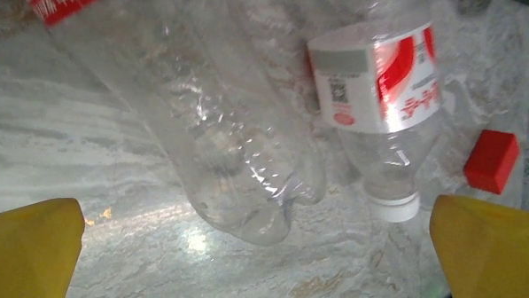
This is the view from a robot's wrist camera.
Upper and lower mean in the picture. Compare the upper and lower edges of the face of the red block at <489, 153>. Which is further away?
The upper edge

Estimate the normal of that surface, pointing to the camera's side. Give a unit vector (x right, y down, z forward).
(-0.47, -0.61, -0.64)

